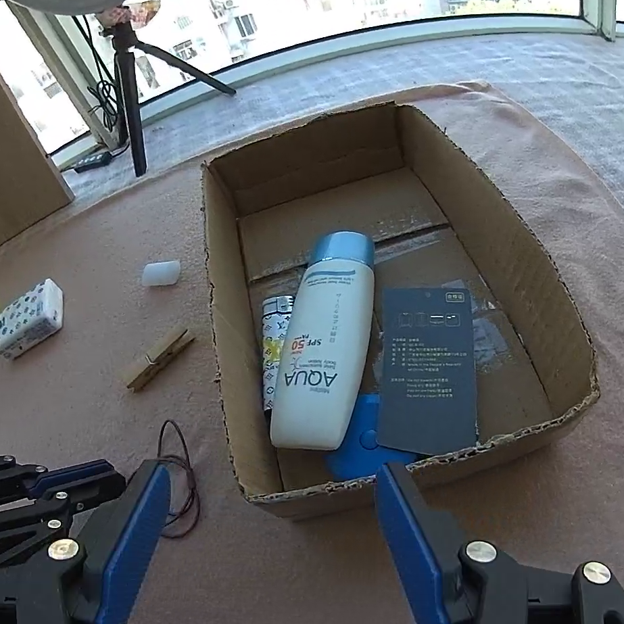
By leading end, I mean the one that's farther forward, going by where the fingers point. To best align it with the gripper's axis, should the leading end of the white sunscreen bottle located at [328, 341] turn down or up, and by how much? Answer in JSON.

{"turn": "down", "degrees": 45}

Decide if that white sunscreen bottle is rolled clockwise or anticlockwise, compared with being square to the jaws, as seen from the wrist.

Clockwise.

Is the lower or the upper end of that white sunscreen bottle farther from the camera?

Upper.

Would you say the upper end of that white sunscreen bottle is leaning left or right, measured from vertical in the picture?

Right.

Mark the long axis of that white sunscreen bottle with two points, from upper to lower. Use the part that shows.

[346, 230] and [308, 452]

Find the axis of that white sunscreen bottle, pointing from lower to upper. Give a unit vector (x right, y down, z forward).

(0.16, -0.79, 0.60)

